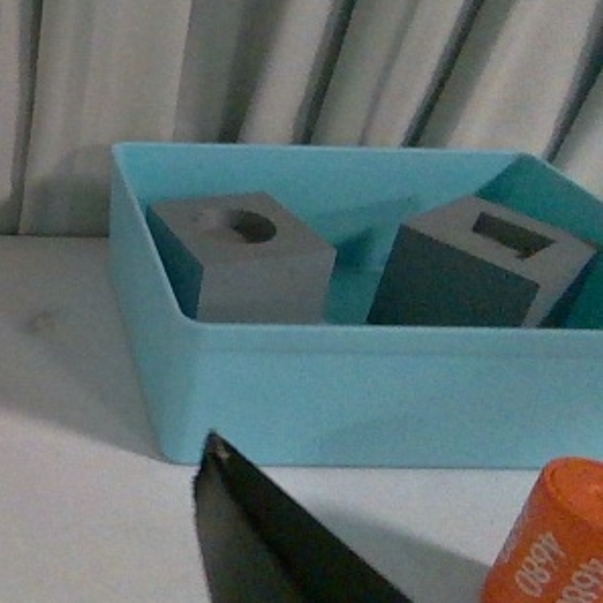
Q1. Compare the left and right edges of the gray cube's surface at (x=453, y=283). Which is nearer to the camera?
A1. right

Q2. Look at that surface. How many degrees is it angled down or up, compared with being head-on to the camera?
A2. 18° down

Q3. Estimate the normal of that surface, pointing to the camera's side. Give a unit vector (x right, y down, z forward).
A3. [-0.56, 0.29, -0.77]

